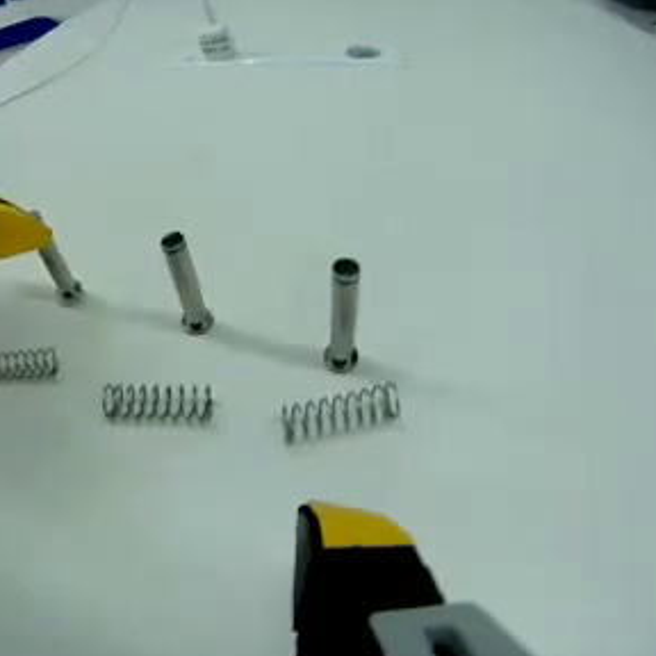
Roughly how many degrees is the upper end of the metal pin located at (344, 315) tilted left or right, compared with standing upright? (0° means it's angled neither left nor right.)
0 degrees

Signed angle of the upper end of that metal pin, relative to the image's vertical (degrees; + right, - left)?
3

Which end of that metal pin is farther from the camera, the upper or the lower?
the lower end

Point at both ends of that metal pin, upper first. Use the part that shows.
(346, 258) and (339, 372)

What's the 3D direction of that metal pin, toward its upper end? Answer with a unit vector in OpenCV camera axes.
x=0.02, y=-0.62, z=-0.78

